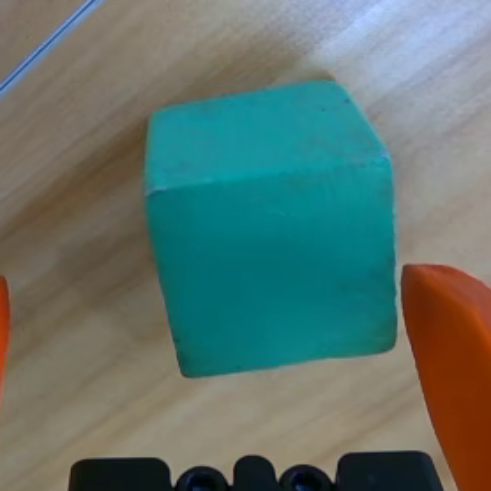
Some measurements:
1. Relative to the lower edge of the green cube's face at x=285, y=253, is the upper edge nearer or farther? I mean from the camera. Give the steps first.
Normal (right, down, forward): x=0.07, y=0.50, z=-0.86
Result: Nearer
